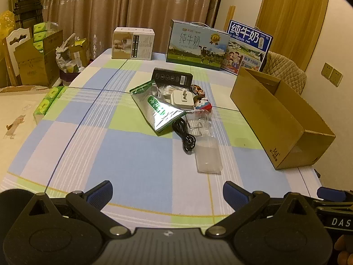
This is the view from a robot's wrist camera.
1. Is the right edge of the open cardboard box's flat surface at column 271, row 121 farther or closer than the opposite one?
closer
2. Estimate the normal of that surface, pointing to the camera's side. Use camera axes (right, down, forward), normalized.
x=-0.98, y=-0.01, z=-0.21
